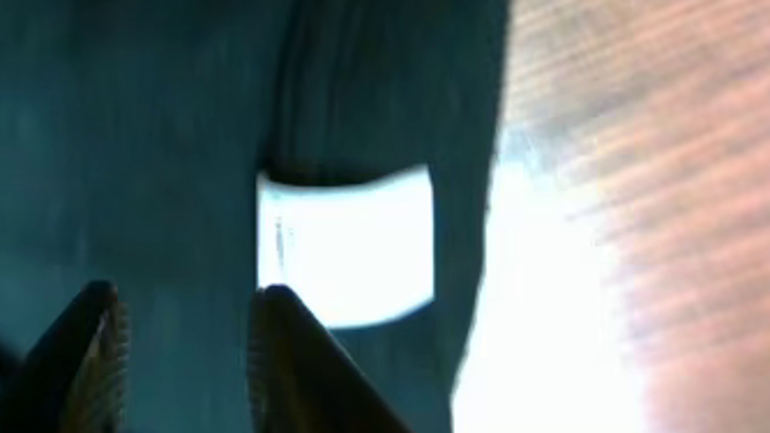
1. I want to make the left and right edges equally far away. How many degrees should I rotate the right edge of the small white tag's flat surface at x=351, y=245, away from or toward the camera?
turn it 8° toward the camera
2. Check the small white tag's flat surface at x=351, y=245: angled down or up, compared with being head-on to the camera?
down
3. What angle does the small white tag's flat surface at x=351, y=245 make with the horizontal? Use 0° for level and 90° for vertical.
4°
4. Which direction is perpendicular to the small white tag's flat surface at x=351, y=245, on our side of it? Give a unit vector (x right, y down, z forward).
(0.15, 0.51, -0.85)
